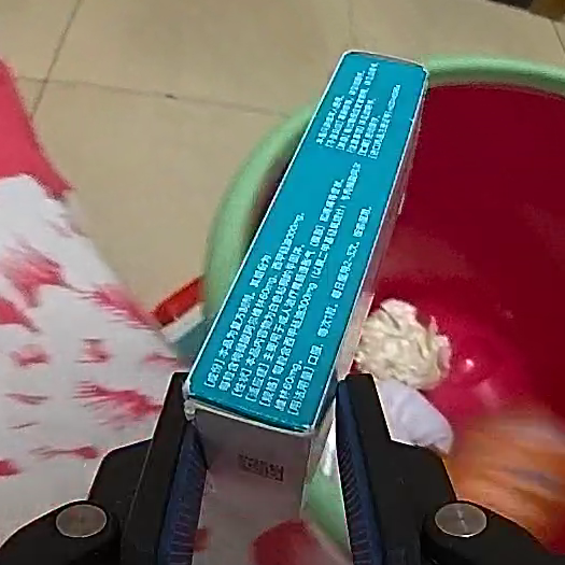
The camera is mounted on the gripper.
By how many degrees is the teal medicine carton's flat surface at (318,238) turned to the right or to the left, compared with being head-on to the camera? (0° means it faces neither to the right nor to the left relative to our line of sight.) to the right by 4 degrees
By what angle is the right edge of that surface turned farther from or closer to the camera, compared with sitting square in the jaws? 0 degrees
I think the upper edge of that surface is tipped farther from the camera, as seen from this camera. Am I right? yes
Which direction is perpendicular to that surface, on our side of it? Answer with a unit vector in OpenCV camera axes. [0.01, -0.54, -0.84]
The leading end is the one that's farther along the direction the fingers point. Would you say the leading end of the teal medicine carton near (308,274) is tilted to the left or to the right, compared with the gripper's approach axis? to the right
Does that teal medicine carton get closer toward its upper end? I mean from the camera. no
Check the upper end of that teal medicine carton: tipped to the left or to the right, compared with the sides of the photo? to the right
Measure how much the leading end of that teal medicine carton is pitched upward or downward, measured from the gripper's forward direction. upward by 39 degrees
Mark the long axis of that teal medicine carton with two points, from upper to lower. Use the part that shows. (388,54) and (225,493)
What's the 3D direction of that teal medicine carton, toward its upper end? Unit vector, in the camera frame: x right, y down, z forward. [0.32, -0.81, 0.49]
